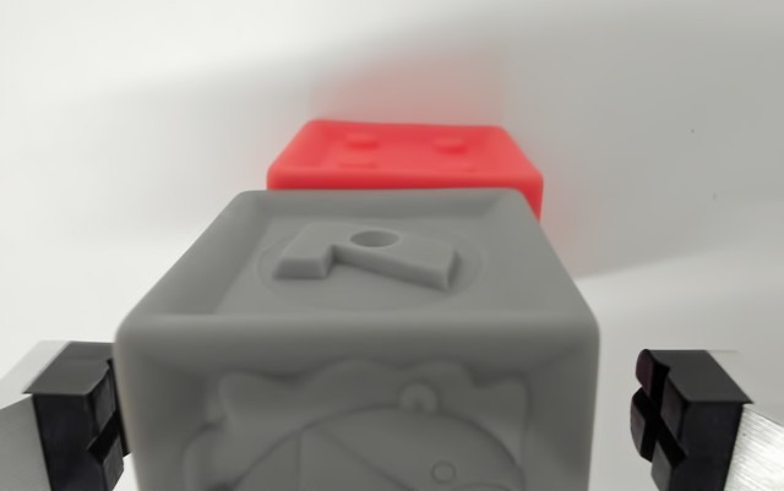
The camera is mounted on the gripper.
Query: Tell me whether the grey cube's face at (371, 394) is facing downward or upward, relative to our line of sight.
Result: Down.
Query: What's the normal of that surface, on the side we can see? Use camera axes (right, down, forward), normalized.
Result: [0.02, 0.32, -0.95]
